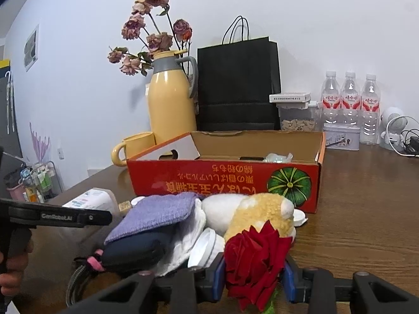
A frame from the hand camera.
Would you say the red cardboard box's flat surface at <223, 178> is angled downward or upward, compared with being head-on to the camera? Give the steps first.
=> Normal (right, down, forward): x=-0.45, y=0.33, z=-0.83
Result: down
